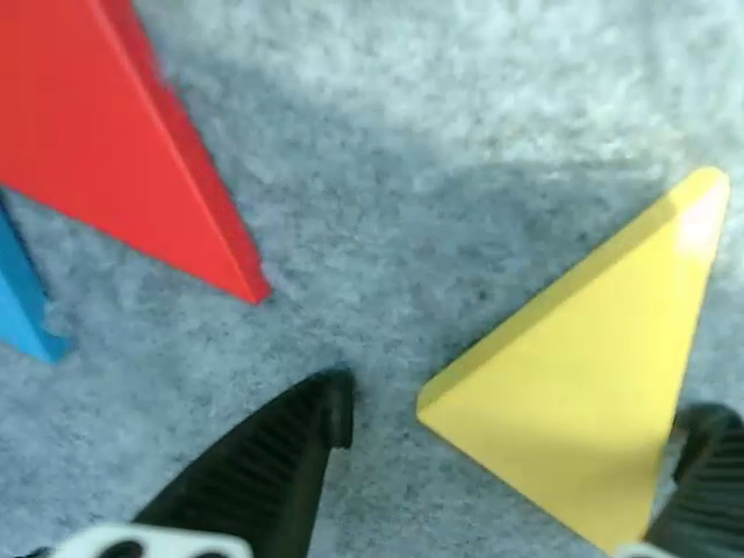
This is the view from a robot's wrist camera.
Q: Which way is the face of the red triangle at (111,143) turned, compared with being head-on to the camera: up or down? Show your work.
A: Normal (right, down, forward): x=-0.17, y=0.48, z=-0.86
Result: Down.
